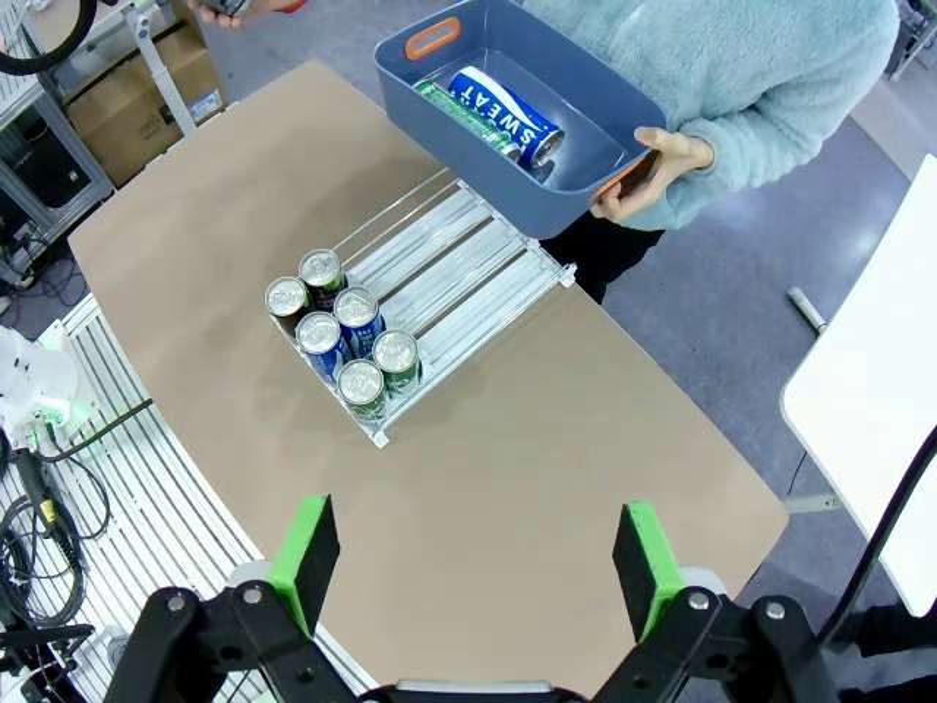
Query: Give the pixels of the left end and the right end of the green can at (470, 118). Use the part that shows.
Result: (417, 82) and (521, 157)
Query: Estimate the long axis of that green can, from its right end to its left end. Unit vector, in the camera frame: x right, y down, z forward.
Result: (-0.75, -0.66, 0.08)
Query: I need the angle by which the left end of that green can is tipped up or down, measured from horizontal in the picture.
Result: 36 deg up
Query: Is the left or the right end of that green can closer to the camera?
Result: right
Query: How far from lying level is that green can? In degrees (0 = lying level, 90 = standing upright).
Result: 4 deg
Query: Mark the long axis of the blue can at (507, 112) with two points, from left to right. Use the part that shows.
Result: (456, 74) and (557, 152)
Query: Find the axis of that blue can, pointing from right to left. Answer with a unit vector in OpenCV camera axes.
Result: (-0.69, -0.71, 0.16)
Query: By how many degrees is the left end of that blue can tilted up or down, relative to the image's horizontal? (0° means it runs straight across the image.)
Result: 38 deg up
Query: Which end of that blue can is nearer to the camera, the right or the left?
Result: right
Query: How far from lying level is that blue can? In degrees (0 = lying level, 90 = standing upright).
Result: 1 deg
